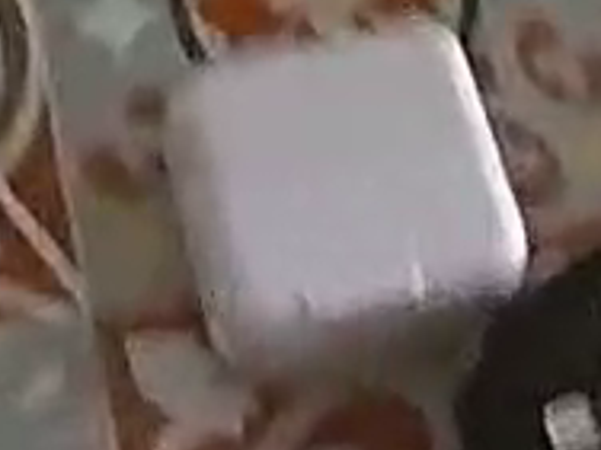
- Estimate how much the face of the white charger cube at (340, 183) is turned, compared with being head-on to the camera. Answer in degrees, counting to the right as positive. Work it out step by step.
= Normal (right, down, forward): (0.08, -0.38, -0.92)
Result: 6
